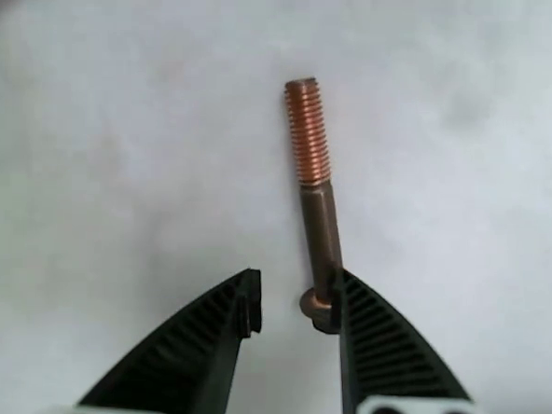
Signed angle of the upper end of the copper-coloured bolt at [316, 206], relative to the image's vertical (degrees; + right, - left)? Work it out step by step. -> Ends: upper [305, 78]; lower [326, 331]
Result: -5
